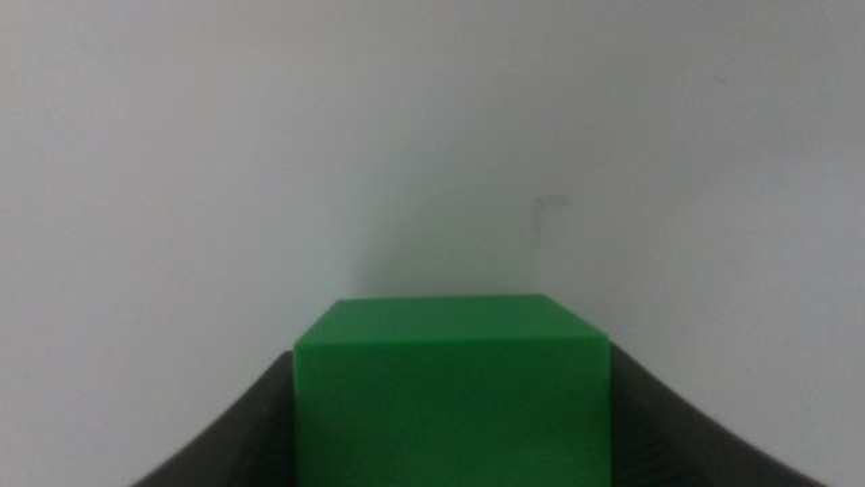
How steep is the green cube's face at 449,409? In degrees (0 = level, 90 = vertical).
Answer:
1 deg
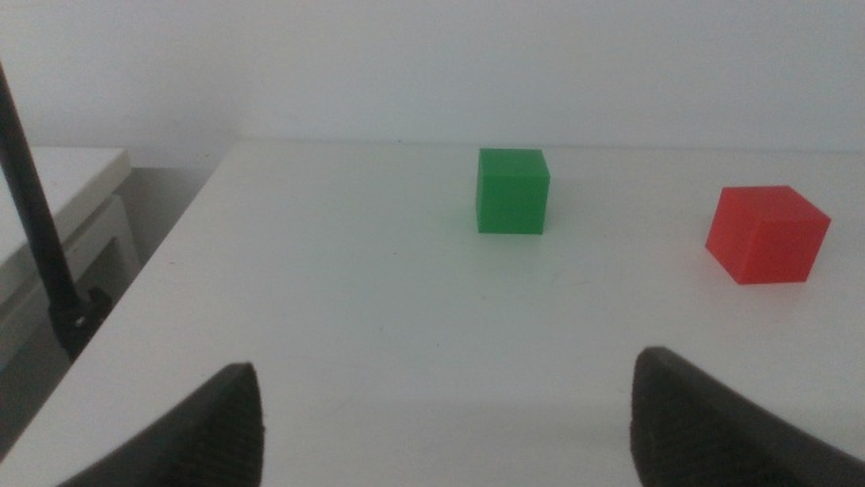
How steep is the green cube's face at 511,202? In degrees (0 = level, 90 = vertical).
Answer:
87 deg
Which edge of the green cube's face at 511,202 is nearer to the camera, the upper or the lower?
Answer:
upper
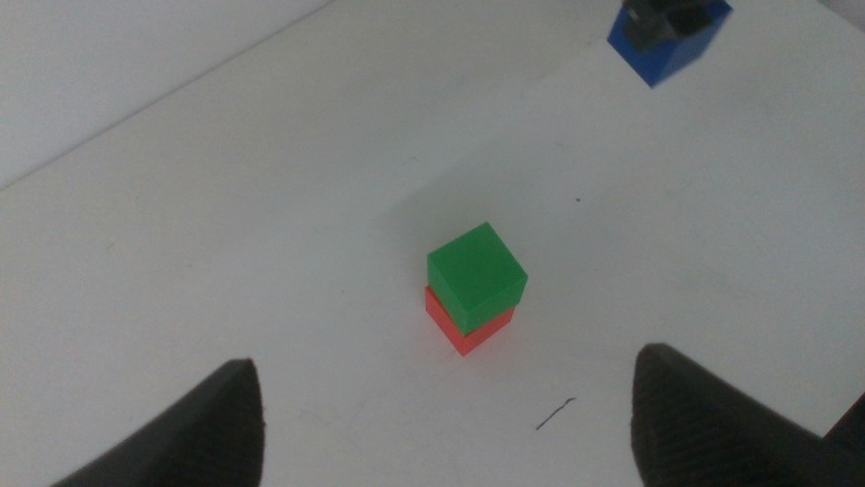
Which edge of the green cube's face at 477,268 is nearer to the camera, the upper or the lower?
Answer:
lower
